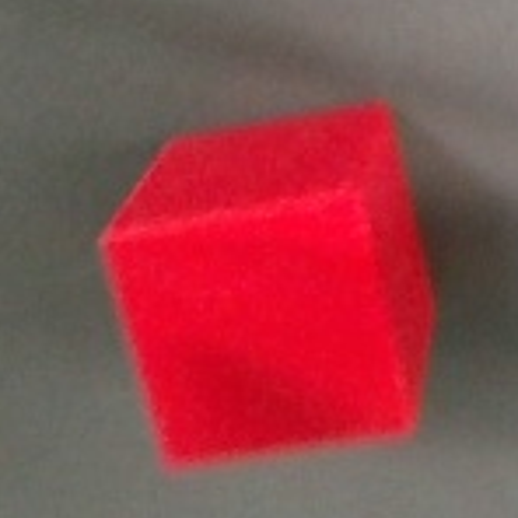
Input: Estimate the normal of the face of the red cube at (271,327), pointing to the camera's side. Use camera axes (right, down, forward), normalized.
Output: x=-0.13, y=0.44, z=-0.89
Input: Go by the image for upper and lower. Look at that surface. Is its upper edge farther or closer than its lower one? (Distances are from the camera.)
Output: closer
